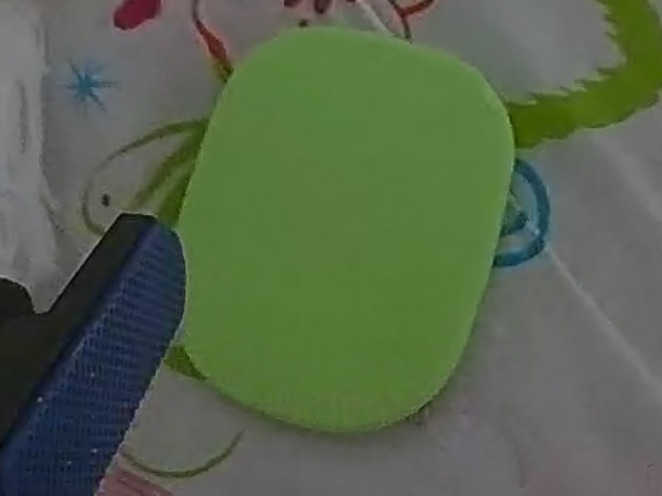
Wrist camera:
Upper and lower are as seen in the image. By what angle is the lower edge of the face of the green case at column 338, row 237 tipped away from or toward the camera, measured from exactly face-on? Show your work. Normal (right, down, forward): (-0.27, -0.09, -0.96)
Result: 6 degrees toward the camera
